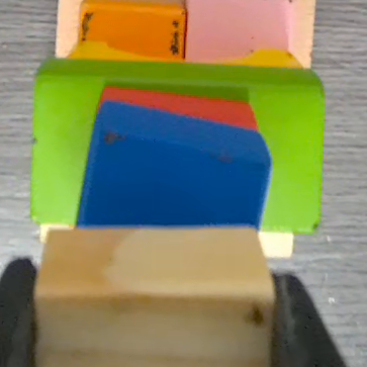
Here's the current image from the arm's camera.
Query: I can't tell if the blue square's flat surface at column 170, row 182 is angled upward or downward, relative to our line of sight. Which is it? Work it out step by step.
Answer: Normal (right, down, forward): x=0.02, y=0.25, z=-0.97
Result: down
